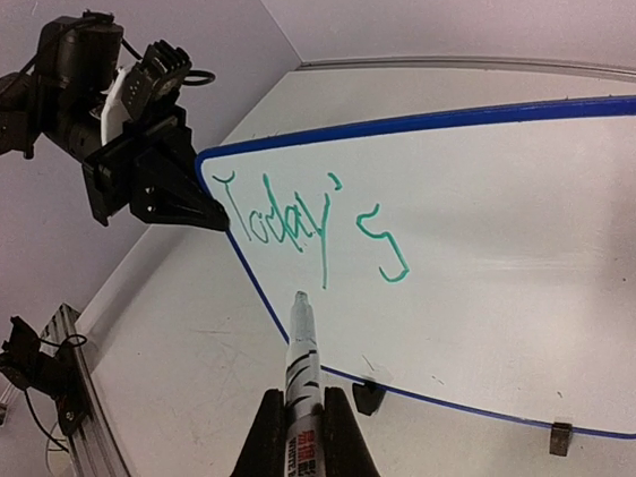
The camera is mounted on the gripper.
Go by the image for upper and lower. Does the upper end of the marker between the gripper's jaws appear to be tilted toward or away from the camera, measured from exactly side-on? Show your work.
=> Ends: upper [301, 291]; lower [307, 476]
Axis, lower to upper (right, down, forward): [-0.05, -0.34, 0.94]
Result: Away from the camera
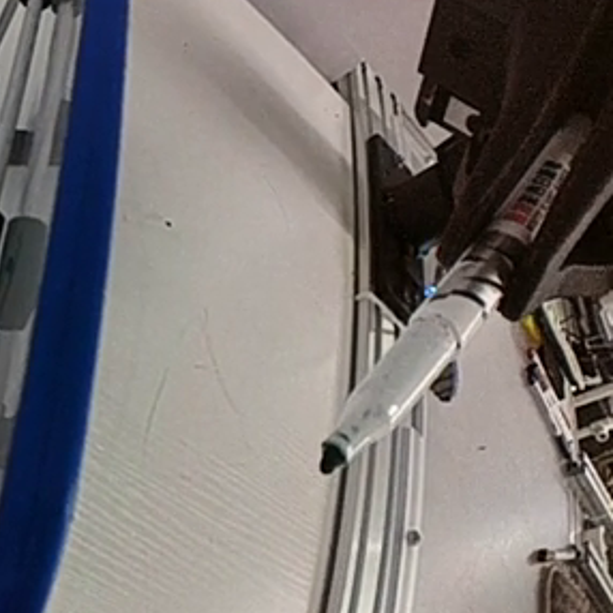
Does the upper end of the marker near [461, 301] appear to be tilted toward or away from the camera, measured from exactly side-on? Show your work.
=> Ends: upper [579, 113]; lower [323, 471]
Axis, lower to upper (right, down, forward): [0.58, -0.55, 0.60]
Result: Away from the camera
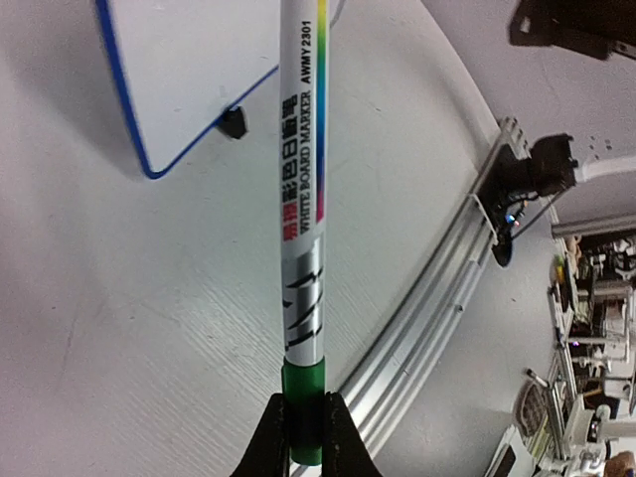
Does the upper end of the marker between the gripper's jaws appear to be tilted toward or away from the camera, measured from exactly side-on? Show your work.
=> Ends: upper [302, 0]; lower [305, 466]
Axis, lower to upper (right, down, forward): [0.00, -0.97, -0.24]
Result: Toward the camera
